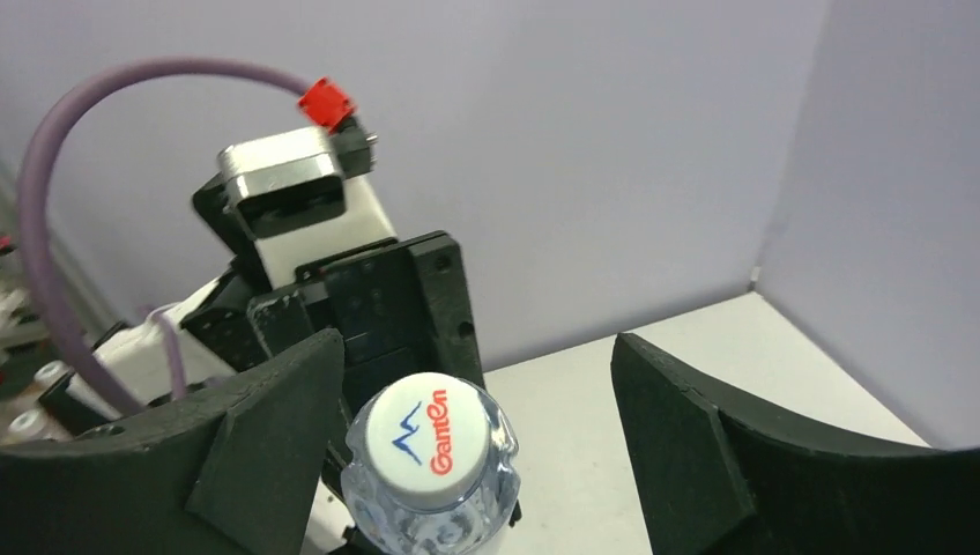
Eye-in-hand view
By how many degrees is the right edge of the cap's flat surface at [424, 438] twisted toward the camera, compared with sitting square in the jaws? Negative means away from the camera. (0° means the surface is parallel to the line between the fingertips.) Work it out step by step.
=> Normal (right, down, forward): [0.13, -0.51, -0.85]
Line between the fingertips: [1.00, 0.00, 0.01]
Result: -7
